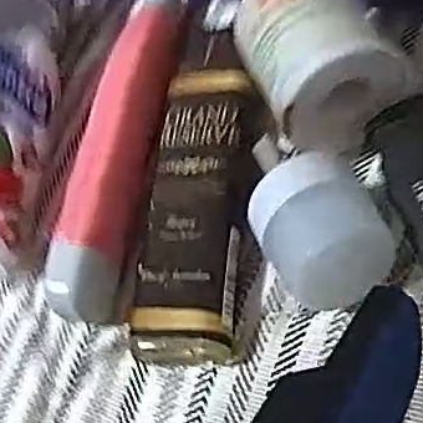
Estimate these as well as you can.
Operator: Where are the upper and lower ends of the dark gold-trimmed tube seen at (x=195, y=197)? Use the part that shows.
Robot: (x=225, y=28) and (x=178, y=368)
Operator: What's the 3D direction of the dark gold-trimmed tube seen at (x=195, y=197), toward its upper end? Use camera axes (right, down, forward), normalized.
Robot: (0.13, -0.89, 0.43)
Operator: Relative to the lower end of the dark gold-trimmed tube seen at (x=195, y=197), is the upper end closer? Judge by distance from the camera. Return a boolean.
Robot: False
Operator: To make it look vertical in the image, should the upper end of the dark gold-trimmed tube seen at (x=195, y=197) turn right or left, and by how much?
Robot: Turn it 8 degrees left.
